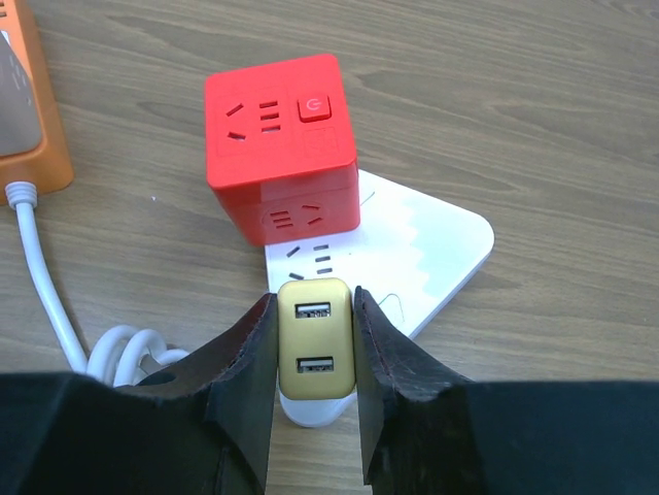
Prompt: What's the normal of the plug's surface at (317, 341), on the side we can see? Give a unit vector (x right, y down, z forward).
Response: [0.05, -0.23, -0.97]

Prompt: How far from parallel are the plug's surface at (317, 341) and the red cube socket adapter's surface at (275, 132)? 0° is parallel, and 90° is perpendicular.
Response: 6 degrees

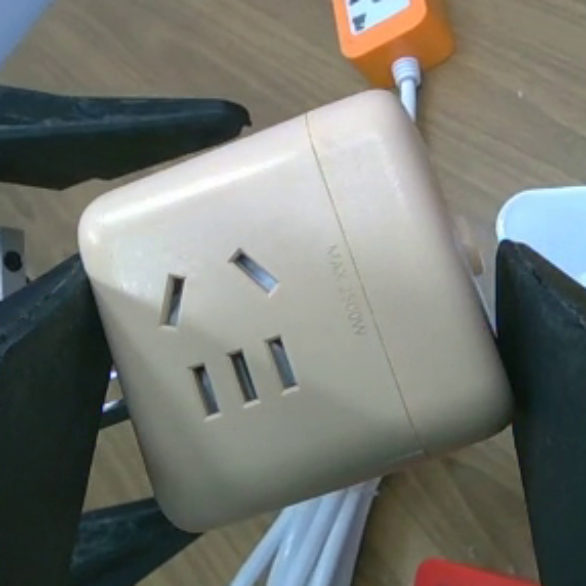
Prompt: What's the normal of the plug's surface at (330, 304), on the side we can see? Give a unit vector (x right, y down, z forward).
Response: [-0.19, 0.05, -0.98]

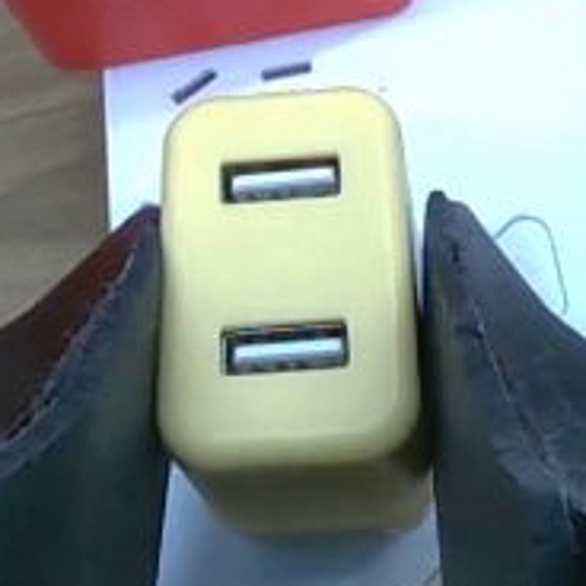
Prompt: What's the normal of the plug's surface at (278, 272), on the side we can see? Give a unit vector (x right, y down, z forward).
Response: [-0.09, -0.29, -0.95]

